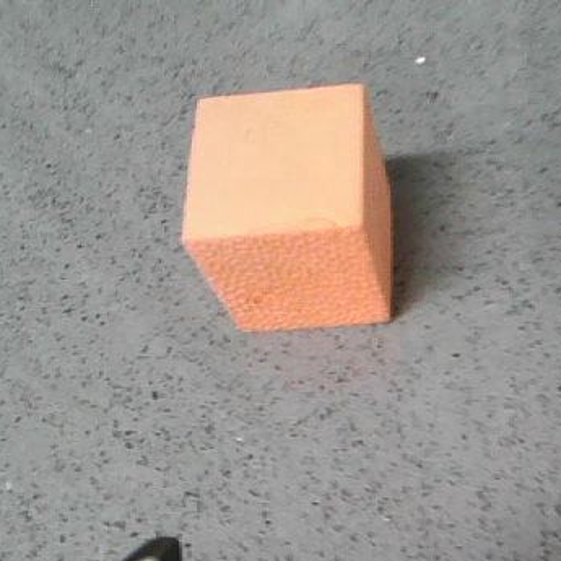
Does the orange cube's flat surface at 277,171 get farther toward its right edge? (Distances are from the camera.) nope
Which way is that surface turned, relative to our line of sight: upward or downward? up
